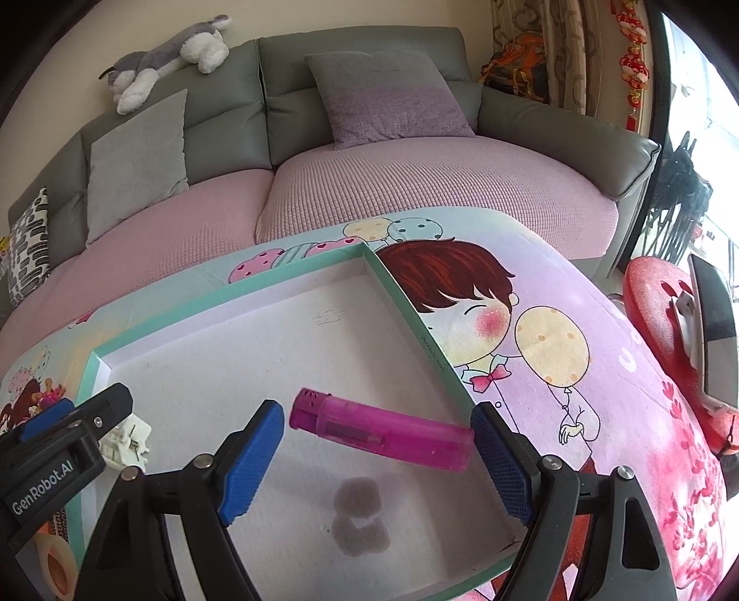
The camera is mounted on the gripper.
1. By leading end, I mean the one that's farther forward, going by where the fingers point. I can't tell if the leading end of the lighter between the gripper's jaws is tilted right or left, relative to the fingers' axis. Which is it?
left
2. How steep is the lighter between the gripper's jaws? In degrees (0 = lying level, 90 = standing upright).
4°
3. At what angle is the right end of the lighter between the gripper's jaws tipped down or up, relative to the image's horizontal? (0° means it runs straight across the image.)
down by 15°
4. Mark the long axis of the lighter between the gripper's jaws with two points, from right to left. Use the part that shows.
<472, 454> and <292, 405>
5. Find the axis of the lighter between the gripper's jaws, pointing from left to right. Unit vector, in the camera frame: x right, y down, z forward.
(0.95, 0.19, -0.25)
